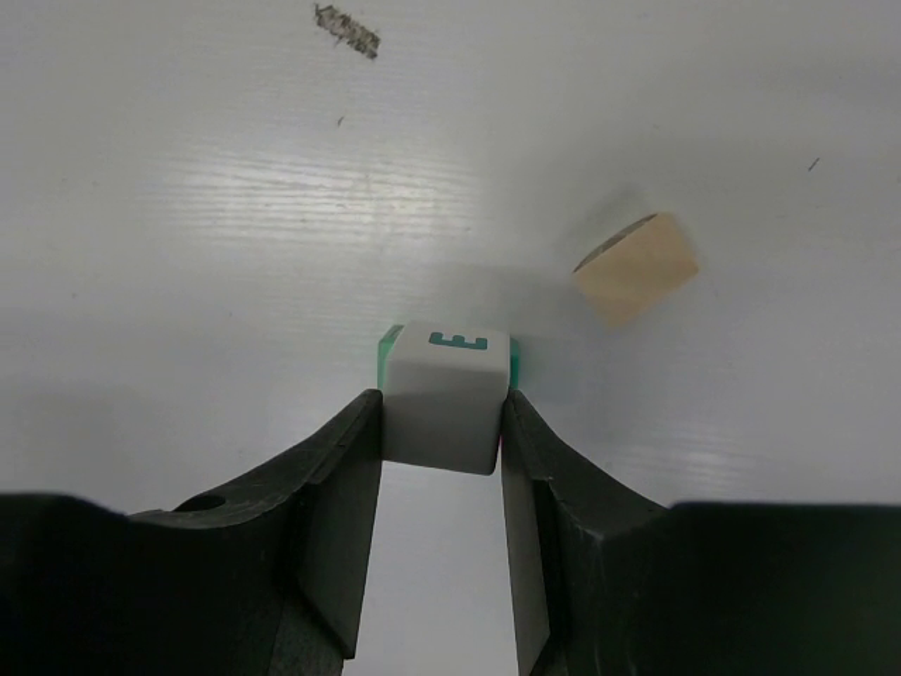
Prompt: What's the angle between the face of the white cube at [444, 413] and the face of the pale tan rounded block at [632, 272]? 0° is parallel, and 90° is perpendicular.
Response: 6°

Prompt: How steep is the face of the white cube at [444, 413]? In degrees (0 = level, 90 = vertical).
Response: 4°

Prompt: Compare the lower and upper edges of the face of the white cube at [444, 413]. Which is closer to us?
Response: upper

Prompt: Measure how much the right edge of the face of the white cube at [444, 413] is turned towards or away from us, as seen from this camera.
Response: 5° towards

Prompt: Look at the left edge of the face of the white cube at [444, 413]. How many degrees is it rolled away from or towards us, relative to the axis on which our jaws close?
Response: 2° away

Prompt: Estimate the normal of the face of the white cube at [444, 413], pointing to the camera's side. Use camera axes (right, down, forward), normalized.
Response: x=-0.07, y=0.29, z=-0.95

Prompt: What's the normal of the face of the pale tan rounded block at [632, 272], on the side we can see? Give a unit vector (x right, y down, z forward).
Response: x=-0.17, y=0.24, z=-0.96

